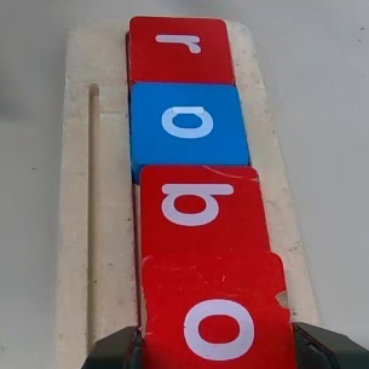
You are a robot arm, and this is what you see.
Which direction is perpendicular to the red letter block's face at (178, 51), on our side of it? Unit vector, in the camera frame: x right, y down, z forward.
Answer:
[0.08, -0.62, -0.78]
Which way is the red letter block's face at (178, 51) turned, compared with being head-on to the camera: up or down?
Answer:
up
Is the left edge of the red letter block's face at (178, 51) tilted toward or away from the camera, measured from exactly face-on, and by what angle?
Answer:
toward by 6°
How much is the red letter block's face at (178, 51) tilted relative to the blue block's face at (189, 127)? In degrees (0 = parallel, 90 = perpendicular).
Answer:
1°
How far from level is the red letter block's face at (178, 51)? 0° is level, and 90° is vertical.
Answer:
2°
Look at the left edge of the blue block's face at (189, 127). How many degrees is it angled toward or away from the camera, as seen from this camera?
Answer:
toward by 7°
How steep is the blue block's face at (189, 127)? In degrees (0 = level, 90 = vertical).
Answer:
1°
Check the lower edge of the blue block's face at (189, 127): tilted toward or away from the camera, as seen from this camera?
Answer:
toward
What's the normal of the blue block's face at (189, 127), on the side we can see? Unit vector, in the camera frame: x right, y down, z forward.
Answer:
[0.07, -0.63, -0.78]
